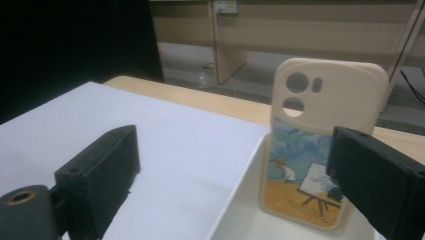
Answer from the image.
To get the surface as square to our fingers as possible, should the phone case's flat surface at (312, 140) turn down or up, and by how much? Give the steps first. Normal (right, down, forward): (-0.46, 0.36, -0.81)
Fingers: (0.00, -0.31, 0.95)
Result: Turn it up by 6°
